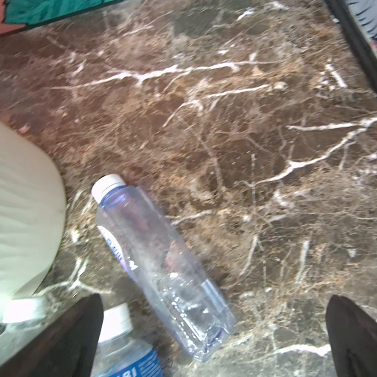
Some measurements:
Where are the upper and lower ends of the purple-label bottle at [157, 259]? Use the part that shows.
[100, 178] and [220, 348]

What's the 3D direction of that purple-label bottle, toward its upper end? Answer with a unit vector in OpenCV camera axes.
x=-0.63, y=-0.73, z=0.28

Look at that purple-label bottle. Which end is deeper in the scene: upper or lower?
upper

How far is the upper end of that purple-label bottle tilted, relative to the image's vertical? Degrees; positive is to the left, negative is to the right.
35

